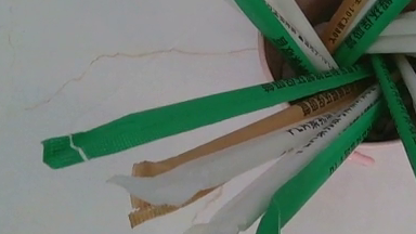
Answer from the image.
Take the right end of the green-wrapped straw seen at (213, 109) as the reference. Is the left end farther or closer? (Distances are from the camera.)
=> closer
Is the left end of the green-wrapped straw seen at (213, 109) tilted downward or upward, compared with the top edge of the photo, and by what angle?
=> 15° down
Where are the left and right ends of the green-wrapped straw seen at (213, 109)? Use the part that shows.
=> (42, 156) and (369, 67)
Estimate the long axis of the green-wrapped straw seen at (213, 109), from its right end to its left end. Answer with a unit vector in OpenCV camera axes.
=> [-0.72, 0.21, -0.66]
